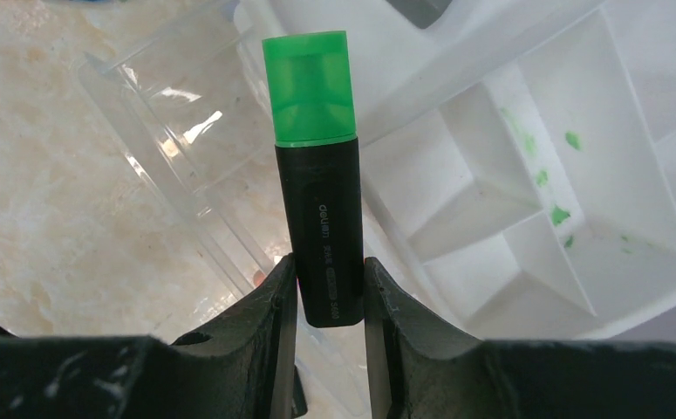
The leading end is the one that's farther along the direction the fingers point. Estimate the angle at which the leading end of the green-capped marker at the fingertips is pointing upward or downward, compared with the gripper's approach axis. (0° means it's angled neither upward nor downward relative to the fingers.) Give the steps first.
Ends: upper (x=303, y=34); lower (x=333, y=327)
Axis, lower to upper (right, down, forward): x=-0.08, y=-0.92, z=-0.37
Fingers: x=0.01, y=-0.76, z=0.65
Result: Up by 63°.
